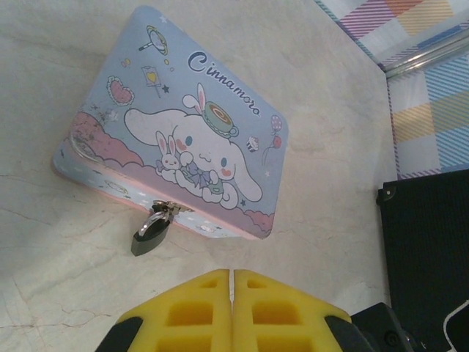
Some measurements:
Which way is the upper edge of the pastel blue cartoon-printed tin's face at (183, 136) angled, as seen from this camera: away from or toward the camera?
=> away
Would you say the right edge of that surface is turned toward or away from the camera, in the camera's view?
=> away
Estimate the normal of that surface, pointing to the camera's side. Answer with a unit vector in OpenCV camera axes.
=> [0.65, -0.18, -0.73]
